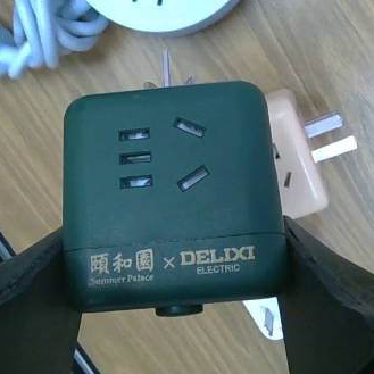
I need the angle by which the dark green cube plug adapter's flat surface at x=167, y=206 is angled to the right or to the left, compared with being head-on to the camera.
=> 5° to the left
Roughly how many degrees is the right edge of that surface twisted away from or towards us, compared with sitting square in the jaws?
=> 0°
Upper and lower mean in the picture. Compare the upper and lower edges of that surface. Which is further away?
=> the upper edge
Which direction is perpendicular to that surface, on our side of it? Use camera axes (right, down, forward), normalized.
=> (-0.04, -0.19, -0.98)
